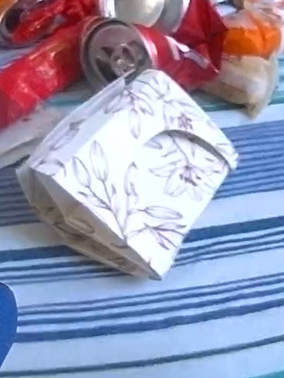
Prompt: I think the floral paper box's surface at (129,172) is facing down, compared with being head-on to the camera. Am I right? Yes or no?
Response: No

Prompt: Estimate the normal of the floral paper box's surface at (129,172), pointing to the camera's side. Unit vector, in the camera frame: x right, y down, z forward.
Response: [0.41, -0.34, -0.85]

